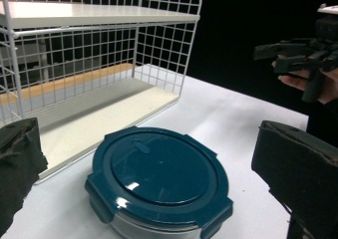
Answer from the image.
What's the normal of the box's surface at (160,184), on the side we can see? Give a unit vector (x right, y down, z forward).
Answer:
[0.20, -0.84, -0.50]
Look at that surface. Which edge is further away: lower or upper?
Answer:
Upper
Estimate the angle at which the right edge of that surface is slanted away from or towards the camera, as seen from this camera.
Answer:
15° away
